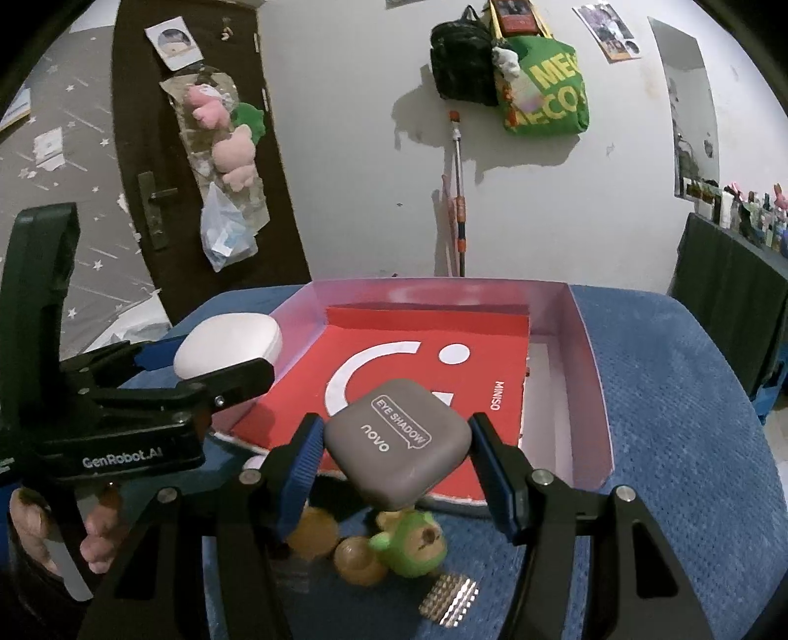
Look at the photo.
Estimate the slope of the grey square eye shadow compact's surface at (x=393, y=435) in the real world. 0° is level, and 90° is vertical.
6°
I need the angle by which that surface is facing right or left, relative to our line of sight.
left by 11°
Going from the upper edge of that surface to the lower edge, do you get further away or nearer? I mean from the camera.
nearer
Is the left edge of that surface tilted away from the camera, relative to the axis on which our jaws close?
yes
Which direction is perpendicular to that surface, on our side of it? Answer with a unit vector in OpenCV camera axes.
(-0.16, -0.80, -0.58)
